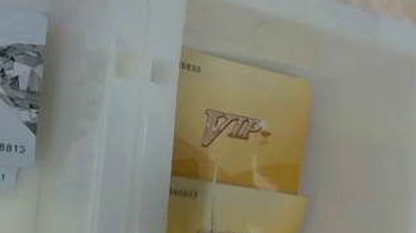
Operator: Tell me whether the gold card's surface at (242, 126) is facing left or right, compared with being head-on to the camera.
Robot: right
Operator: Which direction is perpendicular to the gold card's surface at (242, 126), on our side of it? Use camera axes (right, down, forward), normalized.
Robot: (0.47, -0.10, -0.88)
